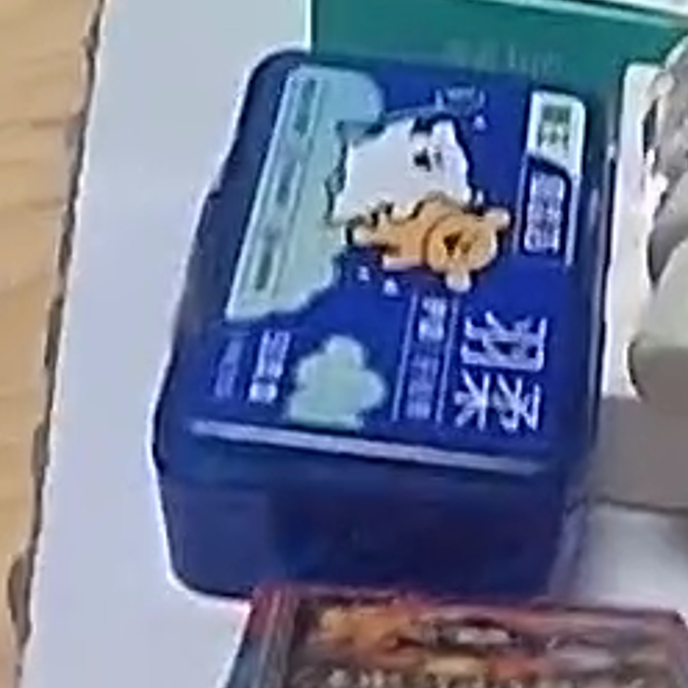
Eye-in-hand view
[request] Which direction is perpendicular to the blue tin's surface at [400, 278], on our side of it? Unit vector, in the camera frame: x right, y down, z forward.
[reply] (0.03, -0.71, -0.71)
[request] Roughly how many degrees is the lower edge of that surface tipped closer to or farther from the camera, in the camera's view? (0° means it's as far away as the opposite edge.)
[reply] closer by 47 deg
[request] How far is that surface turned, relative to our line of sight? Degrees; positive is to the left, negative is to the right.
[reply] -4
